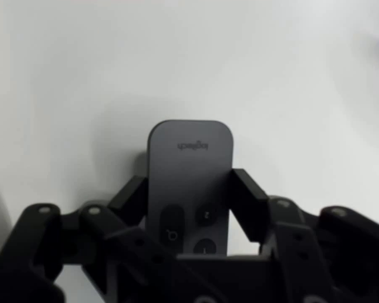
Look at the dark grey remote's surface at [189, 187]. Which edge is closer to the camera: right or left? left
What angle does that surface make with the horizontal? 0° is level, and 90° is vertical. 12°
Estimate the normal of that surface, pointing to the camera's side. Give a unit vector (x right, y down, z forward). x=0.28, y=0.04, z=-0.96
